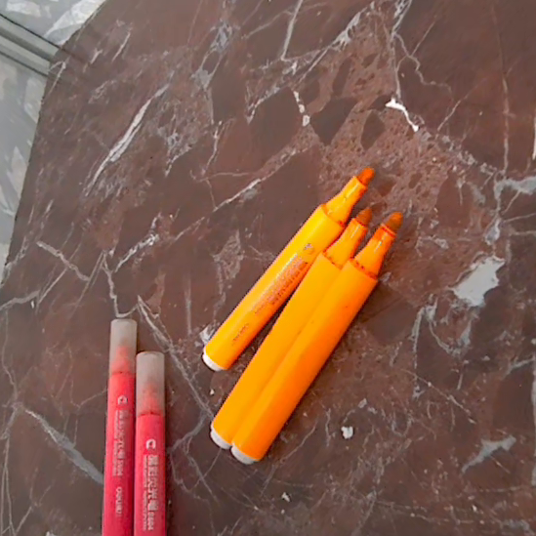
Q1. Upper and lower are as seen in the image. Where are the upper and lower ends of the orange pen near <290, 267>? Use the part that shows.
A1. <371, 168> and <209, 367>

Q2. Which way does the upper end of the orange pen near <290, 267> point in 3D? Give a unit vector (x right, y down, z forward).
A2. [0.59, -0.70, -0.41]

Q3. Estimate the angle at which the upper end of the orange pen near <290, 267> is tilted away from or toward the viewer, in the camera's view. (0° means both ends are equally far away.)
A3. Toward the viewer by 23°.

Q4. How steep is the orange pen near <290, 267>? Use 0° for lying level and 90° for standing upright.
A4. 1°.

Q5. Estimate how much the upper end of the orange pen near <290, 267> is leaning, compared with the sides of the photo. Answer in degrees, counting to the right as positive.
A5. 39

